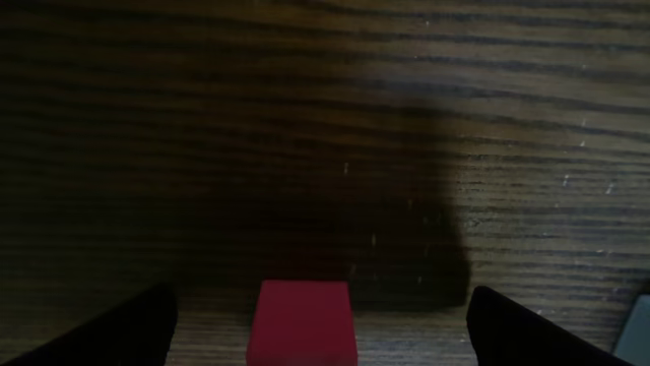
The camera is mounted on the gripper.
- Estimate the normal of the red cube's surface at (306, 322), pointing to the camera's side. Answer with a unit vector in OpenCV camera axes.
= (0.04, -0.90, -0.43)
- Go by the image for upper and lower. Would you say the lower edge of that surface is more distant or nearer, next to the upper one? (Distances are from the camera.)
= nearer
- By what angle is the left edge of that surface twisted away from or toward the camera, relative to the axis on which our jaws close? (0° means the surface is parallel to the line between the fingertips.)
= 3 deg toward the camera
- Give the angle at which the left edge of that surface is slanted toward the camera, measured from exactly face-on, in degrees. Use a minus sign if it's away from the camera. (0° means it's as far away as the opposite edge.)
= 1
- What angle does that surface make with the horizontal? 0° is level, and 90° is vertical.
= 83 deg
